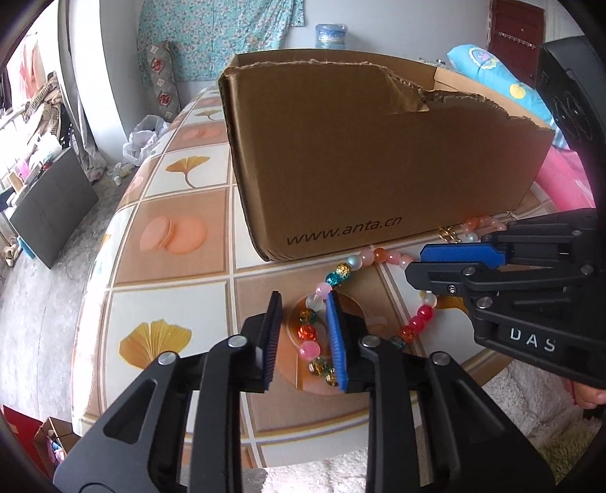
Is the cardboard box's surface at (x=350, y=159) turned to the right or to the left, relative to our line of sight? Right
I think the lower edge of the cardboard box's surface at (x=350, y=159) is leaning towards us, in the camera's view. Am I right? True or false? False
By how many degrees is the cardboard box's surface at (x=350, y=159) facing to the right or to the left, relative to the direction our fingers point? Right by 15°
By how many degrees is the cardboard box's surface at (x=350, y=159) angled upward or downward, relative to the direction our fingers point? Down by 33°
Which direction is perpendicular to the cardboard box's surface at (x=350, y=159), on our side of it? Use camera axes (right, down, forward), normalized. (0.23, 0.74, -0.63)
